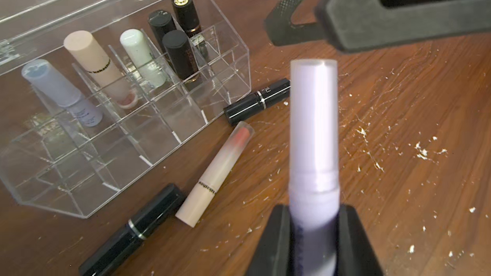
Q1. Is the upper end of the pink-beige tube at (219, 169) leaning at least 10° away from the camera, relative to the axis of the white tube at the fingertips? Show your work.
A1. Ends: upper (248, 125); lower (184, 222)
Axis, lower to upper (right, down, forward): (0.55, -0.80, 0.26)
Other ends: upper (312, 59); lower (314, 275)
Other axis, lower to upper: (0.00, -0.99, -0.11)
Result: Yep

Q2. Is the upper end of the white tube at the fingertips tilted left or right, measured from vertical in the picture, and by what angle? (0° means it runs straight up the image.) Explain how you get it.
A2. Ends: upper (312, 59); lower (314, 275)
Result: 0°

